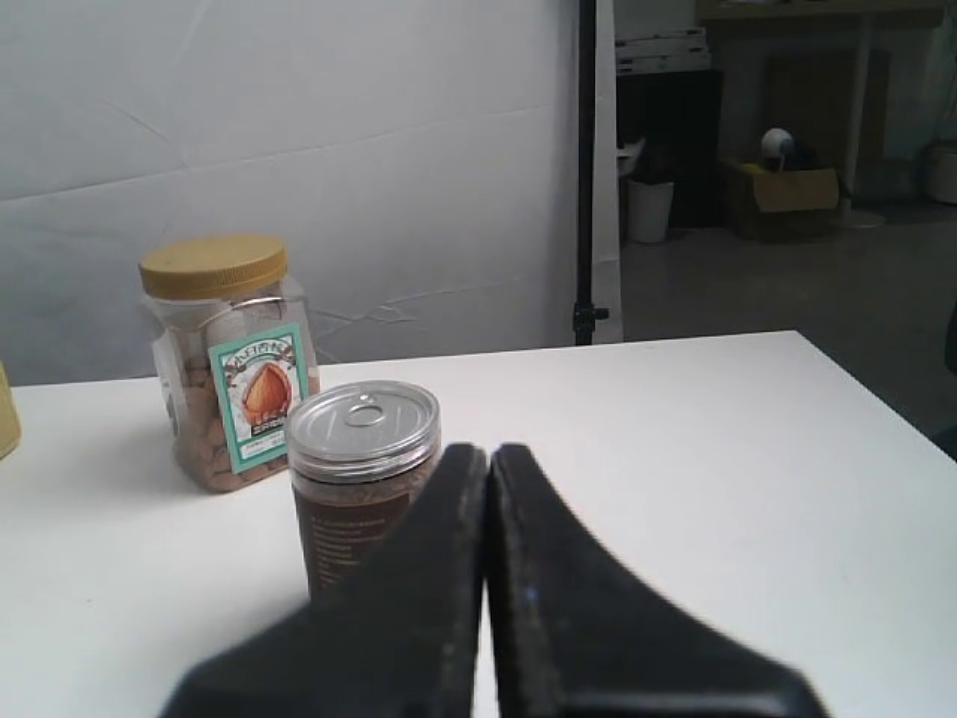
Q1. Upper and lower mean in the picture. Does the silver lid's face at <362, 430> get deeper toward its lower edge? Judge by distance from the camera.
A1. No

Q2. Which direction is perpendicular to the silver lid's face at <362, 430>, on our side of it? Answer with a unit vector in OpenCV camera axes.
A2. x=-0.05, y=-0.90, z=-0.42

